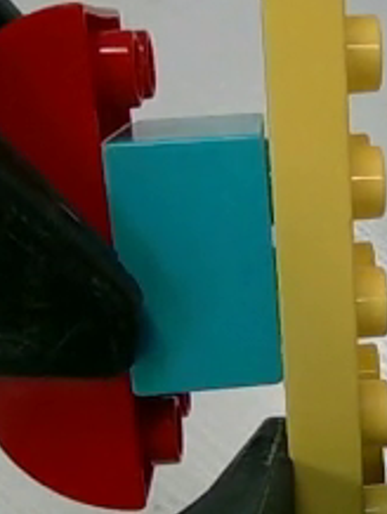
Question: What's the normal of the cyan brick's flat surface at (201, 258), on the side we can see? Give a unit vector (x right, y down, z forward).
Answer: x=-0.12, y=0.18, z=-0.98

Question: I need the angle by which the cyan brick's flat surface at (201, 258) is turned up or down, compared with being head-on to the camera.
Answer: 11° down

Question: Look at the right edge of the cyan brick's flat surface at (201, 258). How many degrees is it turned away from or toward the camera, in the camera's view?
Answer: 7° toward the camera

